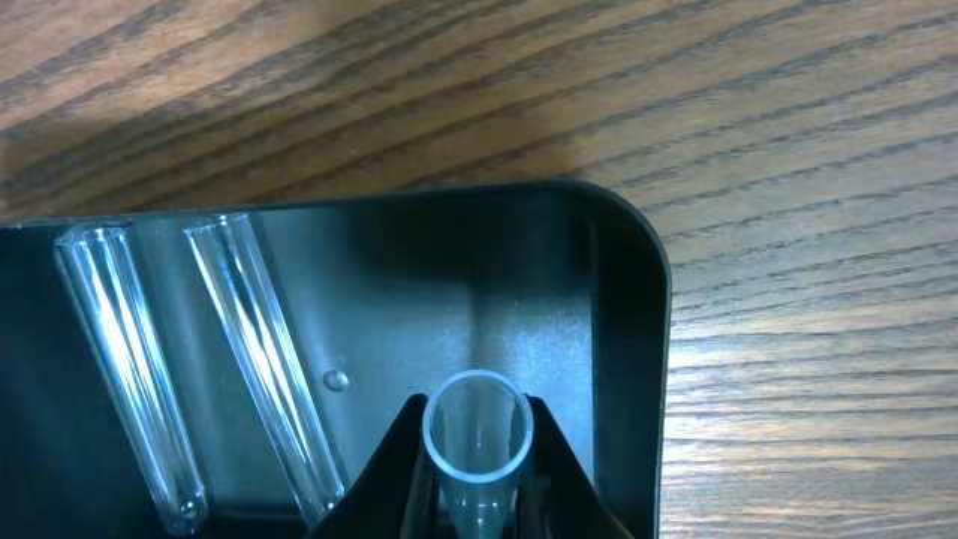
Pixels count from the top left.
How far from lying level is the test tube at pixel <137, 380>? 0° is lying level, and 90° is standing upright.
1 degree
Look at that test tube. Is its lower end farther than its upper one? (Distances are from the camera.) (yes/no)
Yes
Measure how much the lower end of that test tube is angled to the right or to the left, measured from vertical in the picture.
21 degrees right
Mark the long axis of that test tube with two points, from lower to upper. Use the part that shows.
<194, 531> and <79, 226>
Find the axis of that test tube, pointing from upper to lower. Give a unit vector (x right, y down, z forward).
x=0.09, y=0.94, z=0.32
